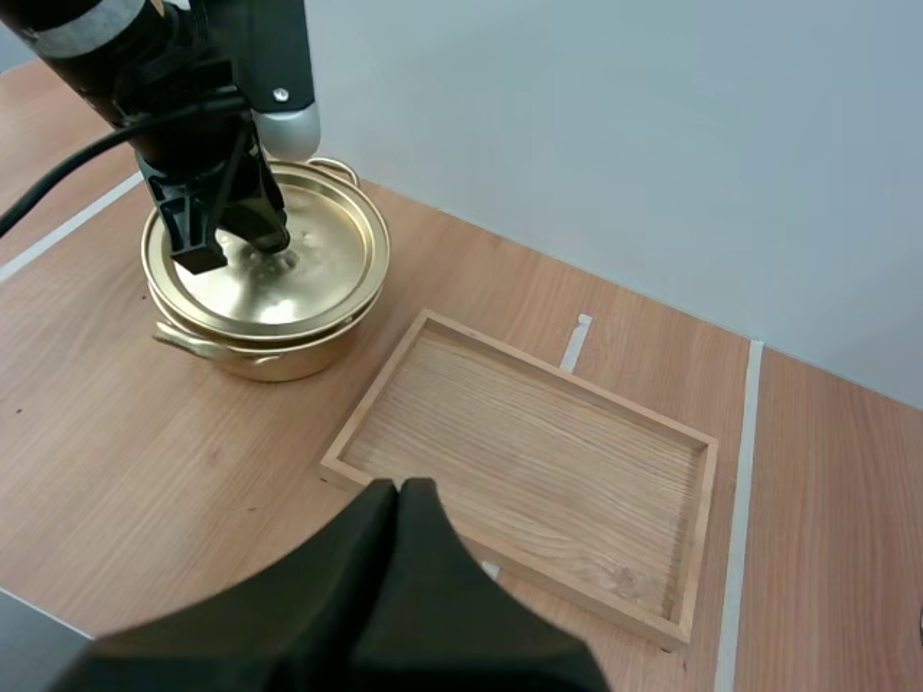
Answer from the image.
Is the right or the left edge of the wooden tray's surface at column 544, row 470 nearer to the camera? left
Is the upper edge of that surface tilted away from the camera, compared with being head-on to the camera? yes
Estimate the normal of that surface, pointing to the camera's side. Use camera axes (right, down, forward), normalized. (0.15, -0.58, -0.80)
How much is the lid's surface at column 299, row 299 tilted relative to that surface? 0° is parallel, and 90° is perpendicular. 2 degrees
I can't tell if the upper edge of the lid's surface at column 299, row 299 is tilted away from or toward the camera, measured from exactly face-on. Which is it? away
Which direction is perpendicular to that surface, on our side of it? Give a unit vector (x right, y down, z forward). (0.16, -0.55, -0.82)
